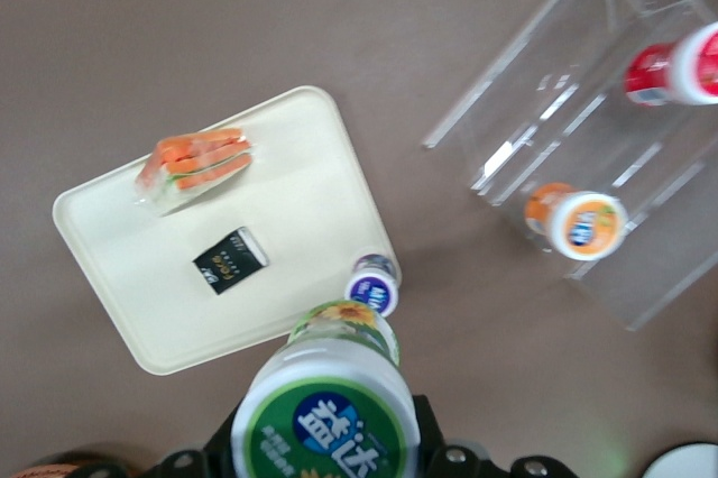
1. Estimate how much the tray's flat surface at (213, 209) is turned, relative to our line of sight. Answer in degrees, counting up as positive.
-11
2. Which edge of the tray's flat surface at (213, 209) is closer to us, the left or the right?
the right edge
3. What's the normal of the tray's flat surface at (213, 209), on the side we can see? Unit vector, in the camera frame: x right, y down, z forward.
(-0.08, 0.24, -0.97)
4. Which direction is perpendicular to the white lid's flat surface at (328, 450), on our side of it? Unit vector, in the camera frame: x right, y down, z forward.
(-0.04, 0.07, -1.00)
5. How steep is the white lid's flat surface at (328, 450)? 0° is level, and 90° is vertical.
9 deg
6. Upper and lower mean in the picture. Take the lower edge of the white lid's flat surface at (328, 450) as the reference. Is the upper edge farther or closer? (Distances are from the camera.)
closer
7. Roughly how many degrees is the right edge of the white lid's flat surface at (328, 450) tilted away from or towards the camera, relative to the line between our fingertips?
towards the camera by 2 deg
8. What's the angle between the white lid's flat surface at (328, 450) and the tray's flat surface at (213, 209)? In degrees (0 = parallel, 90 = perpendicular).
10 deg
